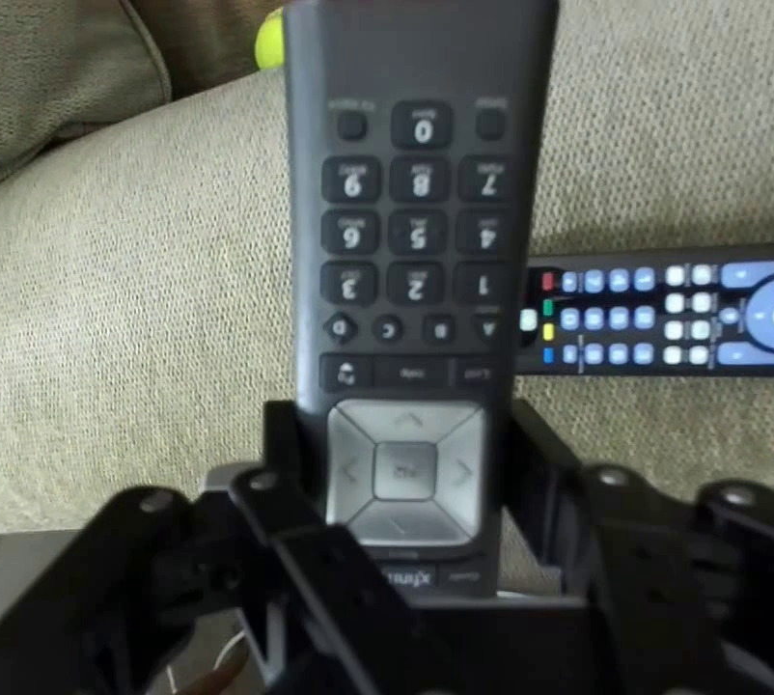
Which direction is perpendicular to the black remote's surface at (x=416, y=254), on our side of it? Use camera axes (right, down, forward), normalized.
(0.06, 0.31, -0.95)
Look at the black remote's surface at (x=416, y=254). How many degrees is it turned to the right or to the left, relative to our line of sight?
6° to the right
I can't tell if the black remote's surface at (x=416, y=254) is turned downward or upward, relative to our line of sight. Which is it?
downward
